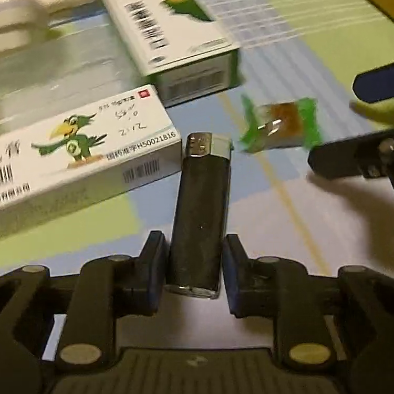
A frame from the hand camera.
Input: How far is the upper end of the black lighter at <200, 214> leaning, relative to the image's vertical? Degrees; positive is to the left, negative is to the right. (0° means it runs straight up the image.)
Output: -5
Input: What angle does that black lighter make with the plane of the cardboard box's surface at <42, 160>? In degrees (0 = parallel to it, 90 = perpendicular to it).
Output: 5°
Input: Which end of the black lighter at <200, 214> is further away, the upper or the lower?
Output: upper
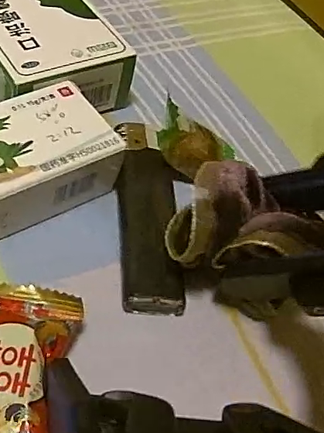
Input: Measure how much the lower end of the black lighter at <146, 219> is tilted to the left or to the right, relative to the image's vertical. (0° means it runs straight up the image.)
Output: 2° right
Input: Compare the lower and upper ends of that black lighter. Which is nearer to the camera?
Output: lower
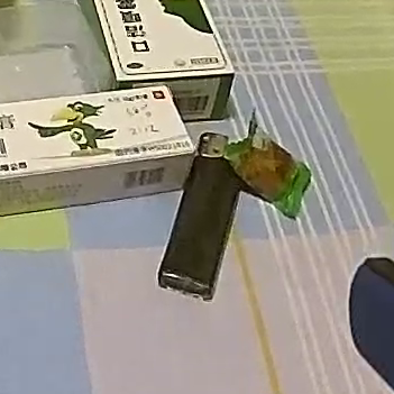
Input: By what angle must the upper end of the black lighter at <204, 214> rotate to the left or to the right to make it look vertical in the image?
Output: turn it 14° left
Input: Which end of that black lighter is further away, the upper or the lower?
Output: upper
